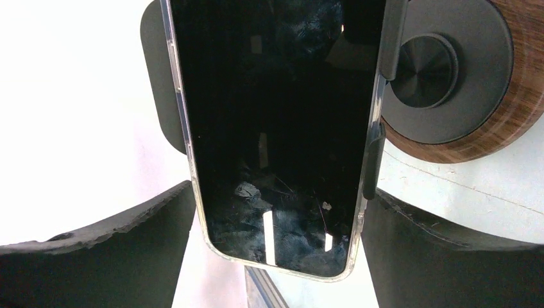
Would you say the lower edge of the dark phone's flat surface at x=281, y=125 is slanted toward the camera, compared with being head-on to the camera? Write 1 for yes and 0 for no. 0
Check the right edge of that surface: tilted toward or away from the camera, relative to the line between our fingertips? toward the camera
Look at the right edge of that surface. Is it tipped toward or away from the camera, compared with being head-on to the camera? toward the camera
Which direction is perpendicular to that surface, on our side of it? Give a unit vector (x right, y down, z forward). x=-0.29, y=0.39, z=-0.87
